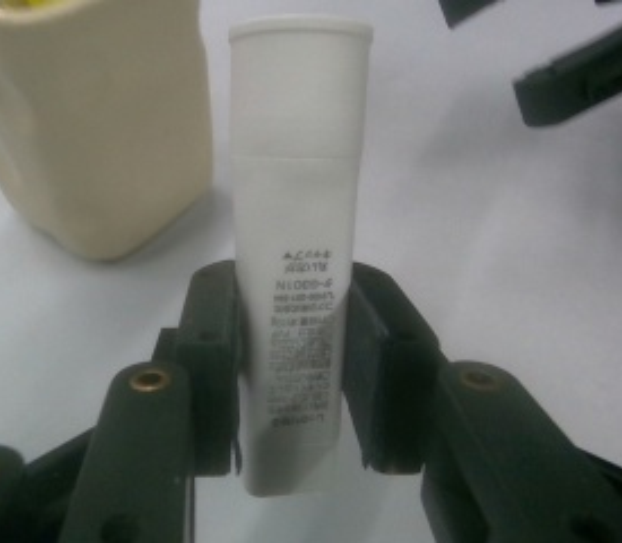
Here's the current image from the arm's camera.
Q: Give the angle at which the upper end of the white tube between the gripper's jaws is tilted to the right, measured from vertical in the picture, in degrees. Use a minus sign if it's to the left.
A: 1
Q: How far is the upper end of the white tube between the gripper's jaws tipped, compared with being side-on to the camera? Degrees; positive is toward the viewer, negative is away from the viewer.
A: 16
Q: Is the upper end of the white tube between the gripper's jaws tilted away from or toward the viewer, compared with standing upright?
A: away
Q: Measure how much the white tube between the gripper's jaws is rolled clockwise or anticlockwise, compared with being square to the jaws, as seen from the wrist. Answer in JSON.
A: {"direction": "none", "degrees": 0}
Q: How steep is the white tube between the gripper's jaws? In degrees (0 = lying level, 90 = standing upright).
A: 54 degrees
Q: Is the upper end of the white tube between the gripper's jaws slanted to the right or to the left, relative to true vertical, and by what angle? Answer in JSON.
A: {"direction": "left", "degrees": 6}
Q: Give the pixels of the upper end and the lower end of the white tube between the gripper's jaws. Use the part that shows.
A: (x=299, y=16) and (x=288, y=497)
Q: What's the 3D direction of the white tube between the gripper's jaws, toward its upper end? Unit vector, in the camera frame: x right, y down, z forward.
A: x=0.03, y=-0.97, z=-0.25
